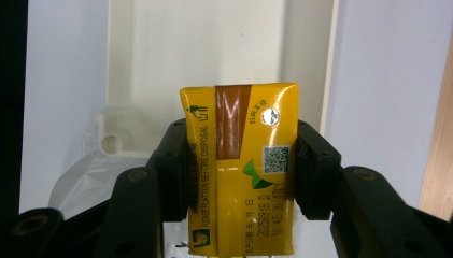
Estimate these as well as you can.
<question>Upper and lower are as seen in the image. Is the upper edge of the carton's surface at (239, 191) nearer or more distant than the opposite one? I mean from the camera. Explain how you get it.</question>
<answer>Normal (right, down, forward): x=0.04, y=0.17, z=-0.98
Result: nearer</answer>
